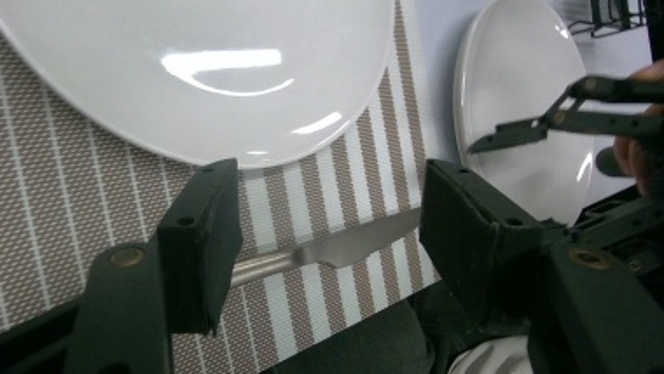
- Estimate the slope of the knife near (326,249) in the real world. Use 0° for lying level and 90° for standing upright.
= 1 degree
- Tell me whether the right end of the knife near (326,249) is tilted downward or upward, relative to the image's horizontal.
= upward
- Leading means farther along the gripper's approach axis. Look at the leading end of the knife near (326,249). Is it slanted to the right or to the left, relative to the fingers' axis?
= to the right
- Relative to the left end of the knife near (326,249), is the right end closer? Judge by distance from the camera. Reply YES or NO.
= NO
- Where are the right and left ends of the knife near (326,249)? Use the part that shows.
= (425,222) and (229,277)
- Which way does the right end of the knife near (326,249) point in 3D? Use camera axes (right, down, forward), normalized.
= x=0.76, y=-0.13, z=0.63
